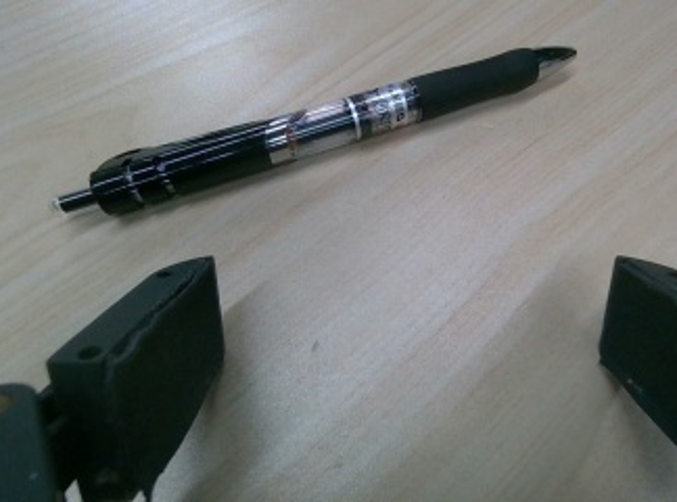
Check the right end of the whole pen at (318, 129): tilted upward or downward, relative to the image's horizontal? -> up
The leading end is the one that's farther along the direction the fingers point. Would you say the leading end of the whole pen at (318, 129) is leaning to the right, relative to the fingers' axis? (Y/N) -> Y
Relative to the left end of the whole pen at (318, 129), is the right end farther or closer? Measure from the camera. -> farther
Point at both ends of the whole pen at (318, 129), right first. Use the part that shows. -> (576, 54) and (55, 207)
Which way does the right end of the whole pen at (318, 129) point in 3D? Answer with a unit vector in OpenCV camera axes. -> [0.94, -0.32, 0.11]
